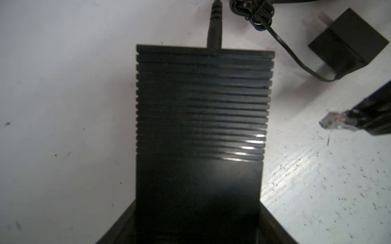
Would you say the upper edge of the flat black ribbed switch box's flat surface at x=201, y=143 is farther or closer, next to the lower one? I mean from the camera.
closer
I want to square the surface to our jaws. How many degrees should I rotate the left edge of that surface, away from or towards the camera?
turn it 2 degrees towards the camera
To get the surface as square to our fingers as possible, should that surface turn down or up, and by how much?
turn it 21 degrees down
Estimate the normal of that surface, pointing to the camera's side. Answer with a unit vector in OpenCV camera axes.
(-0.01, 0.11, -0.99)
